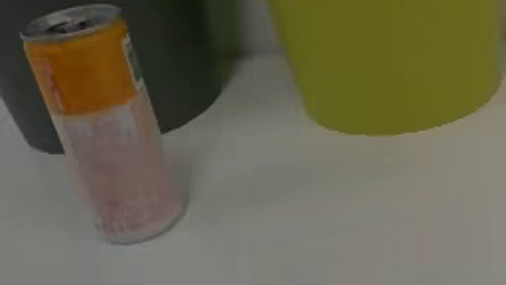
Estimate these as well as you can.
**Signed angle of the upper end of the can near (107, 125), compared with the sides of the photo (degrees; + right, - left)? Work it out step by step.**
Ends: upper (64, 9); lower (149, 236)
Result: -21

